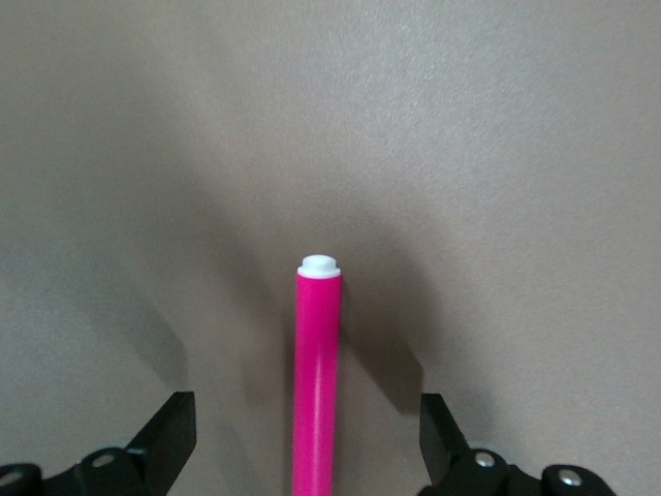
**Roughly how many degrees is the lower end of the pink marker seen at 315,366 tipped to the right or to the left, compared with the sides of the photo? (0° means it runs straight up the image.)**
2° left

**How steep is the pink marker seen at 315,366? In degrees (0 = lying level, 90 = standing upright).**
2°

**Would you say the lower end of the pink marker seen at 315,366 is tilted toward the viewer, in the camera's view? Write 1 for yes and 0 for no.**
0

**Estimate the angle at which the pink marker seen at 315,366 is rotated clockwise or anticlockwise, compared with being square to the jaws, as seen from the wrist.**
4° clockwise

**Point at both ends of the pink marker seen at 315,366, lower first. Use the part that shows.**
310,495 and 320,254

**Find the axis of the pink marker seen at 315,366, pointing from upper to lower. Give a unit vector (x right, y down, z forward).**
(-0.04, 0.98, 0.19)

